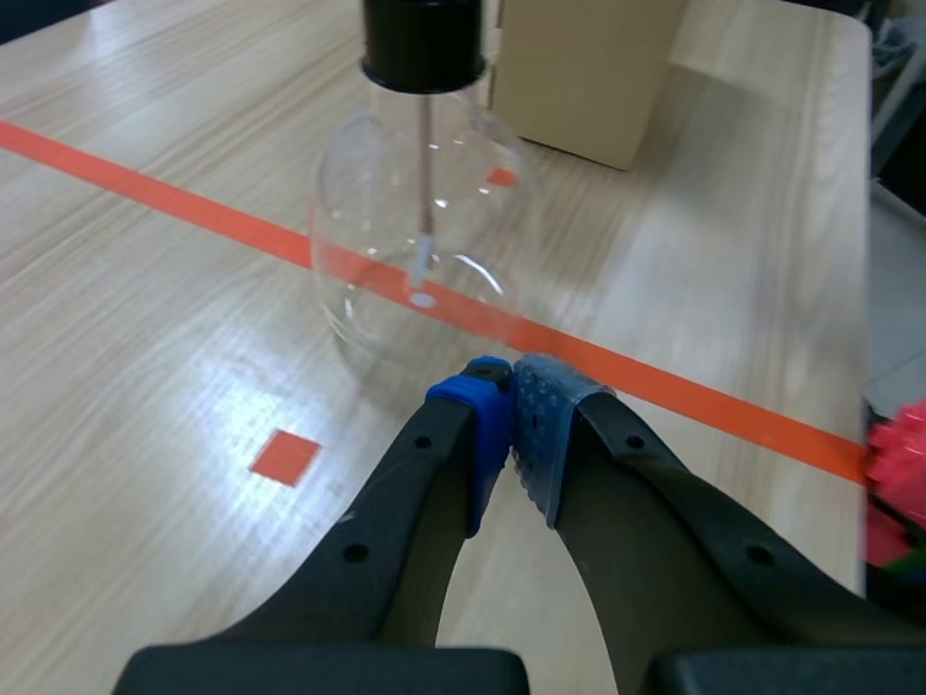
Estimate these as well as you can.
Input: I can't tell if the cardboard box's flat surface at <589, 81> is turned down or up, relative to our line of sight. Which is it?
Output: Down
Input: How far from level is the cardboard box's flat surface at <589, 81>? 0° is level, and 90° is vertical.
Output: 90°
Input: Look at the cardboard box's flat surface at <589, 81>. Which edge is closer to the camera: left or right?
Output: Right
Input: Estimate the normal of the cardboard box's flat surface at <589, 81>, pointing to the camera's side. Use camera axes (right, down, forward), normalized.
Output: [-0.43, 0.68, -0.60]
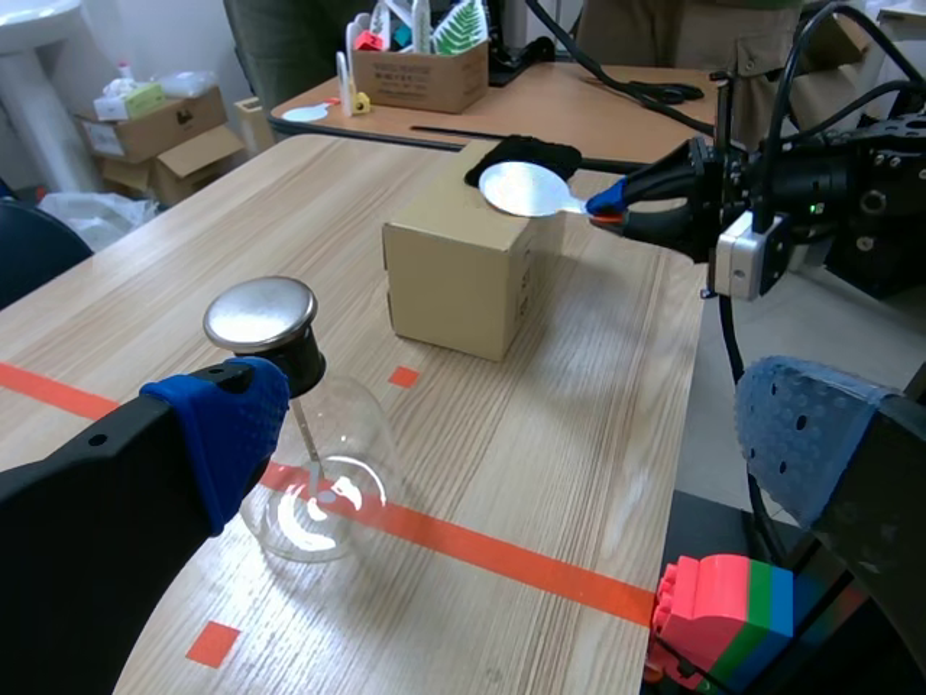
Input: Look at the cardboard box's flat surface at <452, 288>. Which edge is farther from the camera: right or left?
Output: Left
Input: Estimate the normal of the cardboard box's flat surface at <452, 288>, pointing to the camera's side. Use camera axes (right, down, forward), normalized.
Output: [-0.38, 0.60, -0.70]
